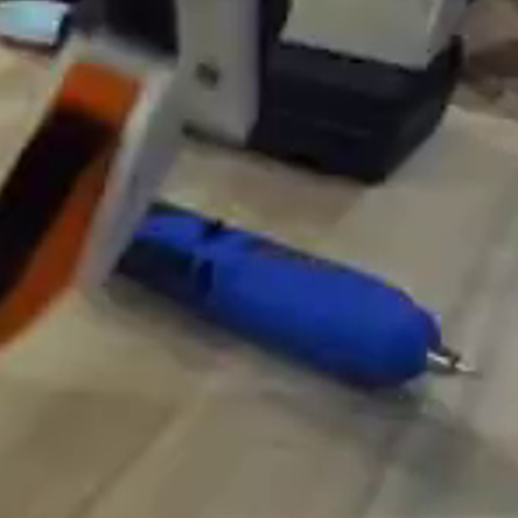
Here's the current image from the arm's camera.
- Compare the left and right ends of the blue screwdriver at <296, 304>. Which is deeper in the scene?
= Left
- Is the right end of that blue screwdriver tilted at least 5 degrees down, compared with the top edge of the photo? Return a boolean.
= True
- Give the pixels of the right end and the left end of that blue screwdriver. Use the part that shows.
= <470, 373> and <129, 239>
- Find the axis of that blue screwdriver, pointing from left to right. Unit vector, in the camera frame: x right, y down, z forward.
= [0.84, 0.34, -0.42]
